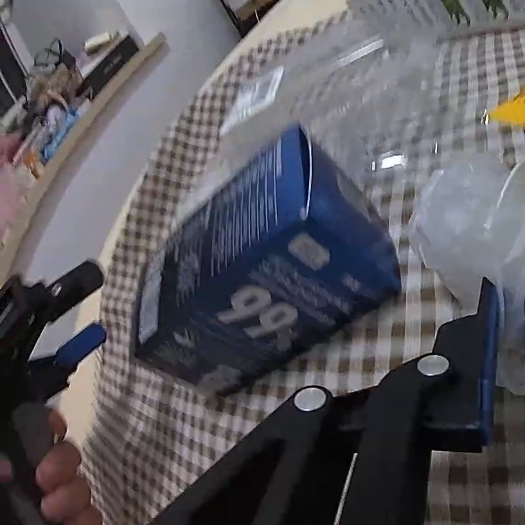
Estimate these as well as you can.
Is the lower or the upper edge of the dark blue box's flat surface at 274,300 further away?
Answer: lower
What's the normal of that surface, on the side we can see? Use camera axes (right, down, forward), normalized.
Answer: [-0.03, 0.71, -0.70]
